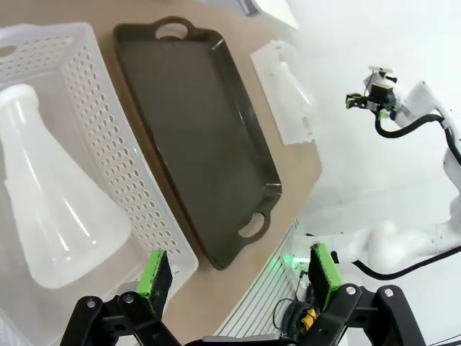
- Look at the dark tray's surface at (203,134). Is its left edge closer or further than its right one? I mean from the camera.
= closer
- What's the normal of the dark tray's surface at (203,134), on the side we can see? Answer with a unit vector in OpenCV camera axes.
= (0.79, -0.21, -0.58)
